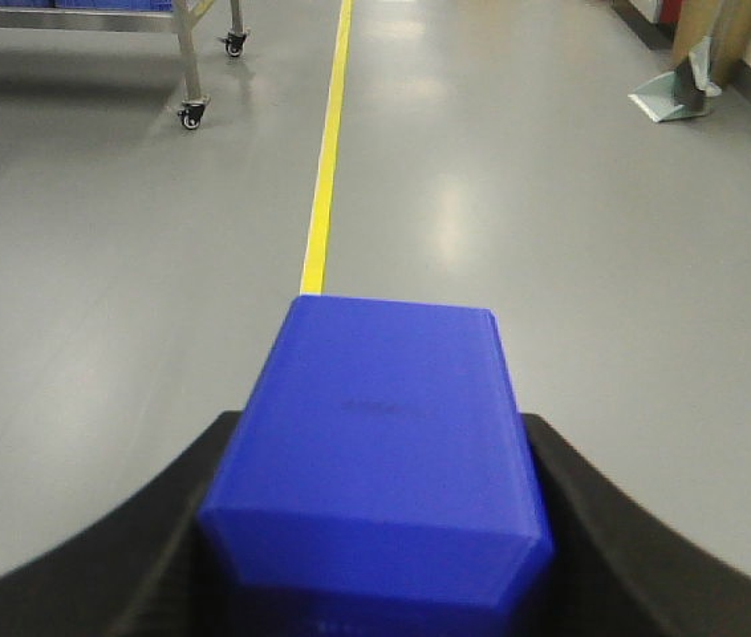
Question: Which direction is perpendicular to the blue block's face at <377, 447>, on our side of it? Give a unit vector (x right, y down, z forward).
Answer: x=0.04, y=-0.86, z=-0.50

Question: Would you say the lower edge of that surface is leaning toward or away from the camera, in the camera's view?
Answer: toward

